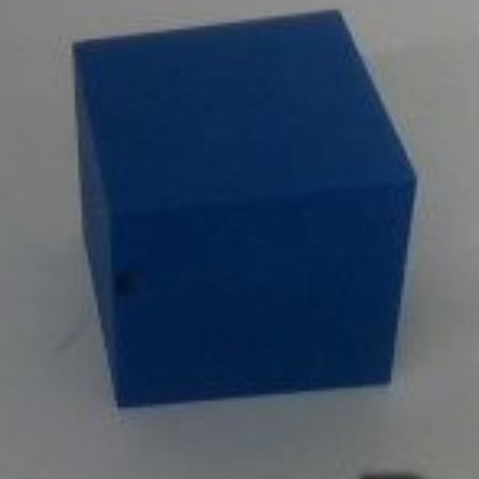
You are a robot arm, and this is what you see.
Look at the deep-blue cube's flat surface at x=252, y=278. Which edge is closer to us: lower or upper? Upper.
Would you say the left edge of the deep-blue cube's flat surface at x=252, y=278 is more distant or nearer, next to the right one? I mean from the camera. Nearer.
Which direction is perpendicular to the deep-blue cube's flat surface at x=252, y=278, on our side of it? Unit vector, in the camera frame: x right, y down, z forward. (0.18, 0.68, -0.71)
